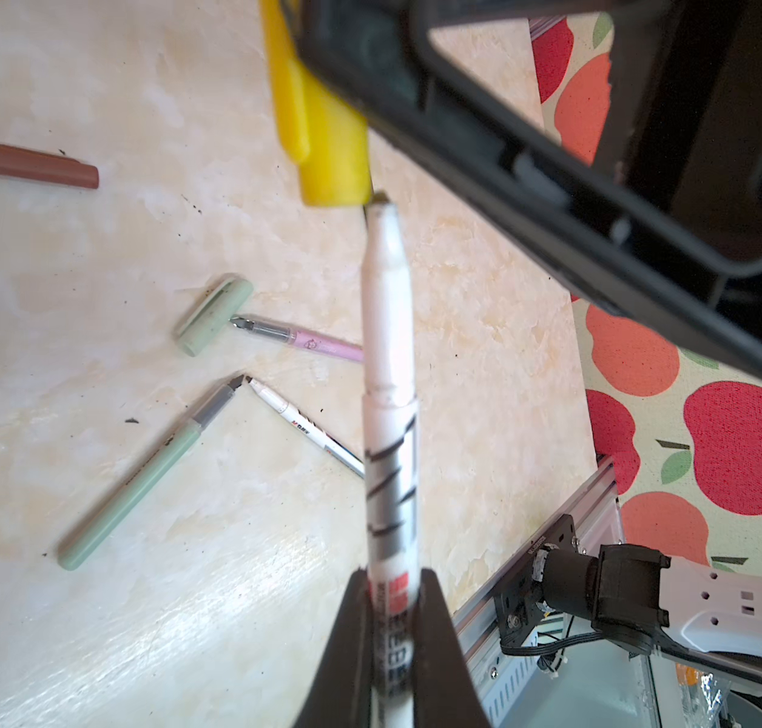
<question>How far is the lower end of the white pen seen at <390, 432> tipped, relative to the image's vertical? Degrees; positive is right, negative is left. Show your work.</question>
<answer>Ends: lower <395, 727>; upper <385, 192>
Result: 1</answer>
